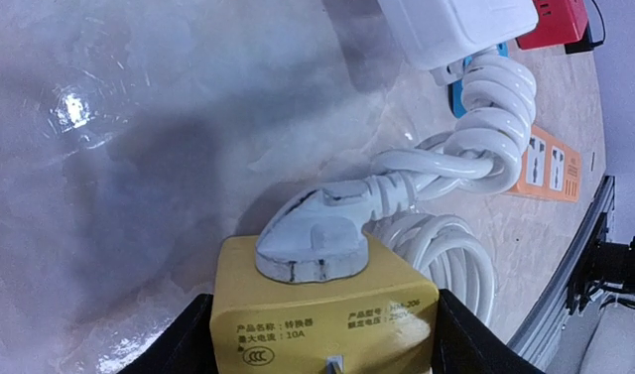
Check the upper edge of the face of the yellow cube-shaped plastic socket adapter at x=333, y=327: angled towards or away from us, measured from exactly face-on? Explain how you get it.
Normal (right, down, forward): (0.17, 0.12, -0.98)
Result: towards
